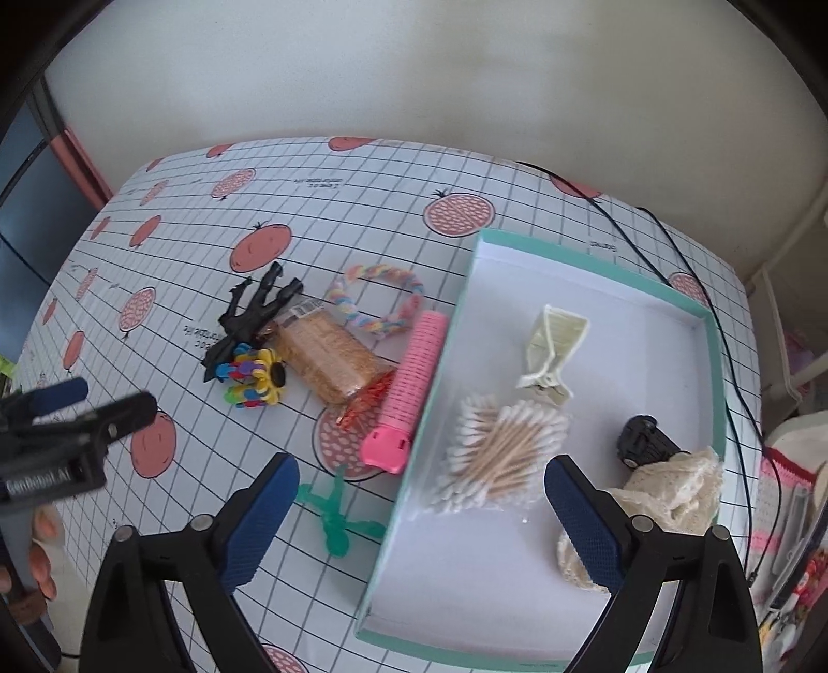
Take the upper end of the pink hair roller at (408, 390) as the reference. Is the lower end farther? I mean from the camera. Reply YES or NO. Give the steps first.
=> Ends: lower (380, 470); upper (436, 311)
Axis, upper to lower (right, down, forward): [-0.31, 0.84, -0.45]
Result: NO
